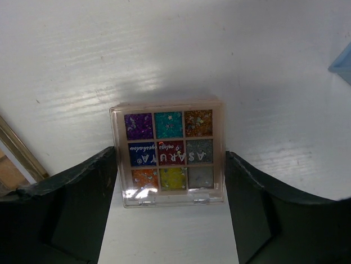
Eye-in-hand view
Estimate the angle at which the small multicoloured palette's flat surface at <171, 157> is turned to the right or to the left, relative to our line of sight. To the left by 1 degree
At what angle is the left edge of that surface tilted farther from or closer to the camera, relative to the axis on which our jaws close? Closer to the camera by 1 degree
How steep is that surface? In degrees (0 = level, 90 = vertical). 1 degree
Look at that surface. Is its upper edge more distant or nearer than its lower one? Nearer
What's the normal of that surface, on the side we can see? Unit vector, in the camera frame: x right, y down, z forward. x=-0.01, y=0.26, z=-0.97
